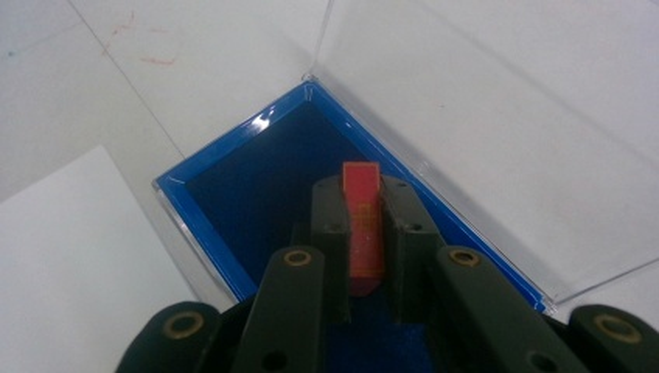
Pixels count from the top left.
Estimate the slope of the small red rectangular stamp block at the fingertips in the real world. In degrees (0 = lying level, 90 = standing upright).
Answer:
2°
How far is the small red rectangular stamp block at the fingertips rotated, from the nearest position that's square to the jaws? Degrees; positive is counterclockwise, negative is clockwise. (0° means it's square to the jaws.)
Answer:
1
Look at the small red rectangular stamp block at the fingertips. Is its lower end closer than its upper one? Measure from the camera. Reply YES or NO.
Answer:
YES
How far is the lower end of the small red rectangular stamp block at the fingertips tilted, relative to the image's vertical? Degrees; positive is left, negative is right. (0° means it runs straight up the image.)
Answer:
-3
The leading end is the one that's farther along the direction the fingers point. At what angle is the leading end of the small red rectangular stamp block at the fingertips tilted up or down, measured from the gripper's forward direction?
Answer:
up by 46°
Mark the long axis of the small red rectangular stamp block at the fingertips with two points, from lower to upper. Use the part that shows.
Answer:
[369, 295] and [361, 161]
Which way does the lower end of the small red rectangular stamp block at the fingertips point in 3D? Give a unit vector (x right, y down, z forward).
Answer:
(0.01, 0.90, -0.44)
